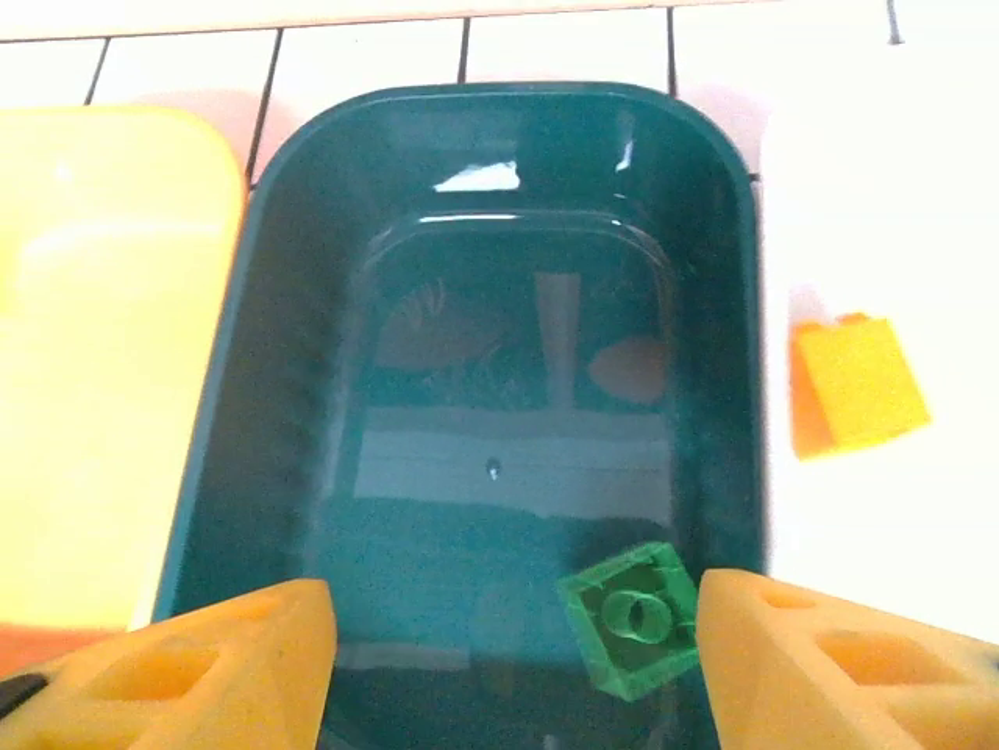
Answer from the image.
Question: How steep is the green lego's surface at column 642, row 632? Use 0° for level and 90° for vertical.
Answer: 18 degrees

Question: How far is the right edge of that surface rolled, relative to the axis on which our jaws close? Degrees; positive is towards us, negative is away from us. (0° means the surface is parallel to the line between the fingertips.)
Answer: 4

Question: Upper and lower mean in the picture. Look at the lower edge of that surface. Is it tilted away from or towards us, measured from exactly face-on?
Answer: towards us

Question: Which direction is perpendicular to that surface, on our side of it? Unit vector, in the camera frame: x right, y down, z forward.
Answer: (-0.08, -0.60, -0.80)

